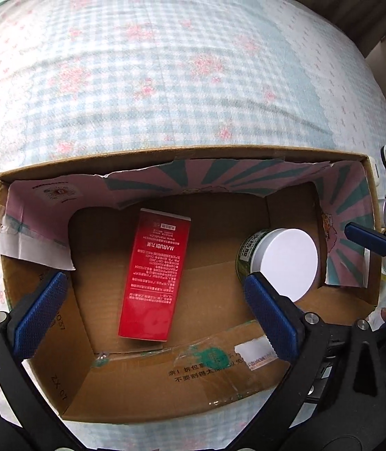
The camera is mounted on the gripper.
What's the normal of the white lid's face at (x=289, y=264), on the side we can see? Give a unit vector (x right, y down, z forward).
[0.20, -0.02, -0.98]

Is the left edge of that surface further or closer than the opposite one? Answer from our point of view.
closer

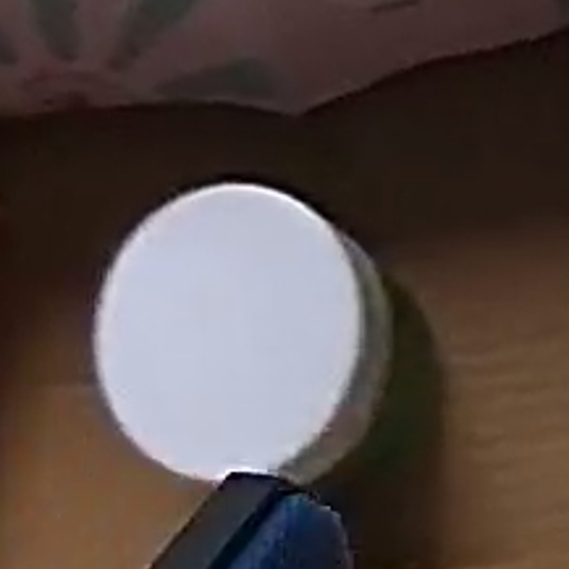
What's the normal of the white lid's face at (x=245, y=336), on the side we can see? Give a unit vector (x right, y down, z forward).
[-0.37, -0.24, -0.89]

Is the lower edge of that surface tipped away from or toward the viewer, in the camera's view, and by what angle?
toward by 13 deg

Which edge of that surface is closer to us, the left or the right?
right

